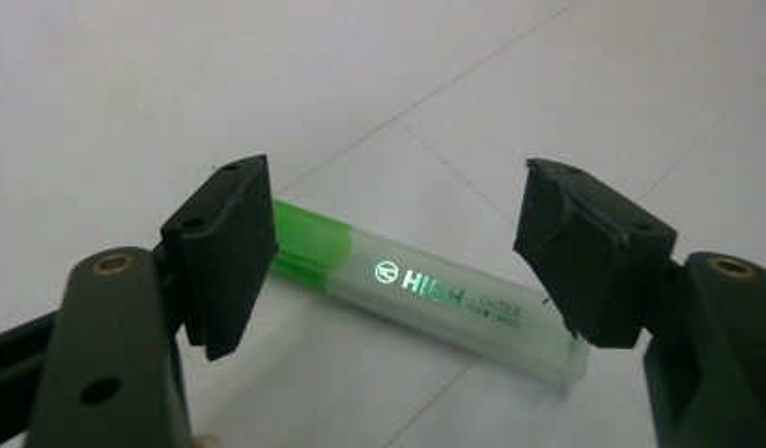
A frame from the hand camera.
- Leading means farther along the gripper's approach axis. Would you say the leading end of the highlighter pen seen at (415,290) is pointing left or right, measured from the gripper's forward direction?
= left
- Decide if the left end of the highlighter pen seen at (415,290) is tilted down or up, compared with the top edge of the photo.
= up
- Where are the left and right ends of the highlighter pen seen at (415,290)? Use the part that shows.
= (262,230) and (589,358)
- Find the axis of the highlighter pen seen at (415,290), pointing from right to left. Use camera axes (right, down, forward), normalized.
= x=-0.93, y=-0.34, z=0.17
